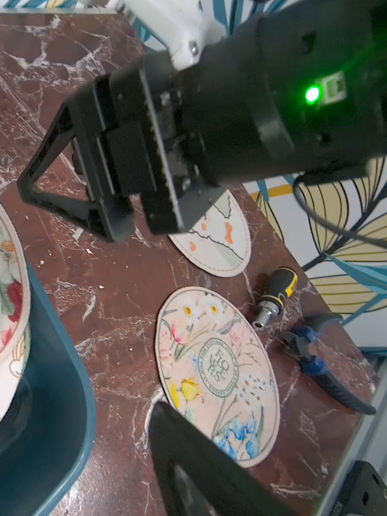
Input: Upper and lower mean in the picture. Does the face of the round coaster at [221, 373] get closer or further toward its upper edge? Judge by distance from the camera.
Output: Further
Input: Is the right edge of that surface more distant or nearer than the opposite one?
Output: More distant
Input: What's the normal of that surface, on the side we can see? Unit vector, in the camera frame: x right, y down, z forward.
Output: [0.74, -0.36, -0.57]
